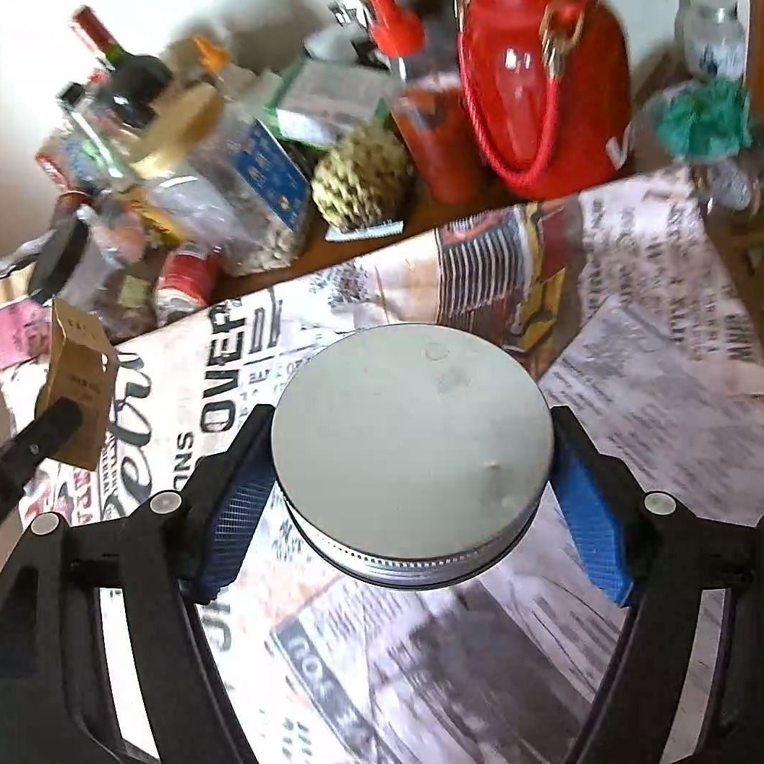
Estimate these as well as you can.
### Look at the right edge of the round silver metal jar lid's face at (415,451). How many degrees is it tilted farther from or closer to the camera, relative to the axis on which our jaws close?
0°

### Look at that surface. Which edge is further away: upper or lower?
the upper edge

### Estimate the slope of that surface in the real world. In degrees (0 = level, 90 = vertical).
27°

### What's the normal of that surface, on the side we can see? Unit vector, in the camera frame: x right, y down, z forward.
[-0.04, -0.58, -0.81]

